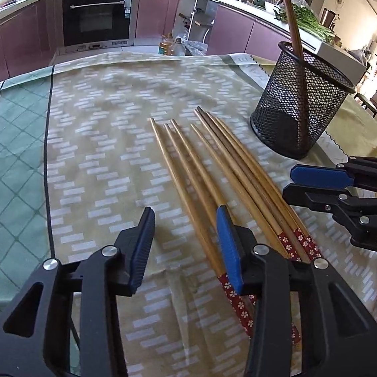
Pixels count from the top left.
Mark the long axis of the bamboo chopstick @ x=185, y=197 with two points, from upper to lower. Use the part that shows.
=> x=150, y=118 and x=221, y=274
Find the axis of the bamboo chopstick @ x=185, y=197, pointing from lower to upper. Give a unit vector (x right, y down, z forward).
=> (-0.38, -0.81, 0.44)
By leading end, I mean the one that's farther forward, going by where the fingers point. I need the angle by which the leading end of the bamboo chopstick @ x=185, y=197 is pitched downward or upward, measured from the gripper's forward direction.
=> up by 37°
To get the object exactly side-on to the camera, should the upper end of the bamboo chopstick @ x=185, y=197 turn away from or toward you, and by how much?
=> turn it toward me by 30°
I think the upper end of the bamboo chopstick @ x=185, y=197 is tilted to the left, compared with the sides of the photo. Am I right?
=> yep
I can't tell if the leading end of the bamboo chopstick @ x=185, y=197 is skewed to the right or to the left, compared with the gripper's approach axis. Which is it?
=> left
